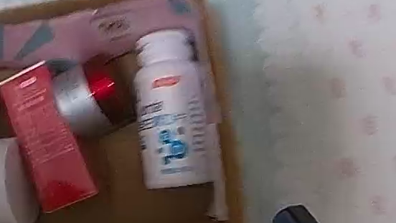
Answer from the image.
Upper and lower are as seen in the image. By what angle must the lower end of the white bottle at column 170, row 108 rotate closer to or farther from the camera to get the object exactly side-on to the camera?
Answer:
turn it 12 deg farther from the camera
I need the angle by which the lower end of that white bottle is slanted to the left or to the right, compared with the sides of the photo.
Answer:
5 deg right
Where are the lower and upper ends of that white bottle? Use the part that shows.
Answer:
column 176, row 186 and column 161, row 30
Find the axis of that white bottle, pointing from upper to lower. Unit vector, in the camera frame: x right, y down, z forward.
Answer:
[0.11, 0.98, -0.19]
